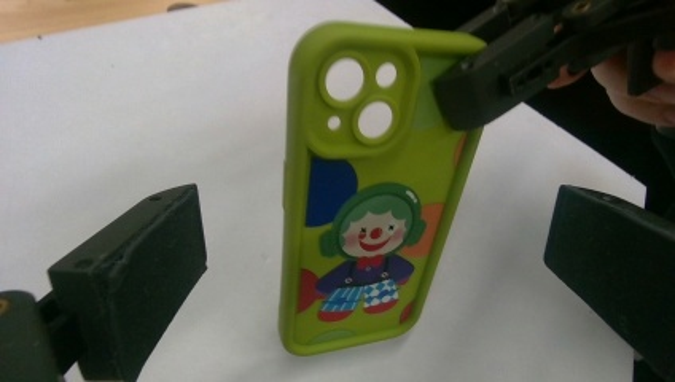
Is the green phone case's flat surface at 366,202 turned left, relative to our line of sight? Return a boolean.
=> False
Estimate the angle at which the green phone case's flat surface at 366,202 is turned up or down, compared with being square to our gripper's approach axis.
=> 13 deg down.
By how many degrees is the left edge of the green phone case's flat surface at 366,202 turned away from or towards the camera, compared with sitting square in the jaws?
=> 17 deg towards.
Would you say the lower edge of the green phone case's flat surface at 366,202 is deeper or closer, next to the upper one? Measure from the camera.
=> Deeper.
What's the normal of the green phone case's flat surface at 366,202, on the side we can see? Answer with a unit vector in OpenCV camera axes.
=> (0.29, 0.51, -0.81)
